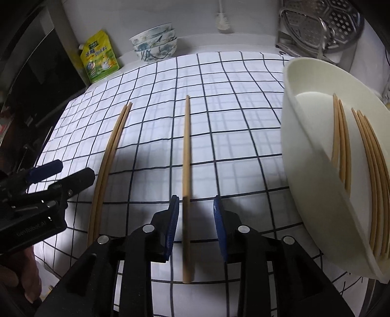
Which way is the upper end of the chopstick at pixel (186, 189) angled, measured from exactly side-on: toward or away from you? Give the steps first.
Ends: upper (188, 95); lower (187, 283)
Axis, lower to upper (right, down, forward): [-0.01, -0.85, 0.53]
Result: Away from me
